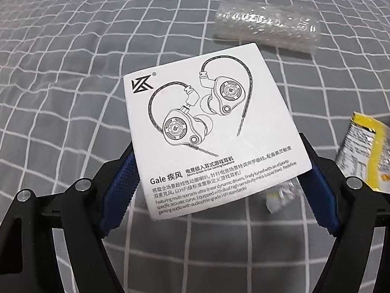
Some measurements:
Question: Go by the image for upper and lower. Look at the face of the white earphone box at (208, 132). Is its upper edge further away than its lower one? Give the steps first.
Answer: Normal (right, down, forward): x=-0.07, y=-0.24, z=-0.97
Result: Yes.

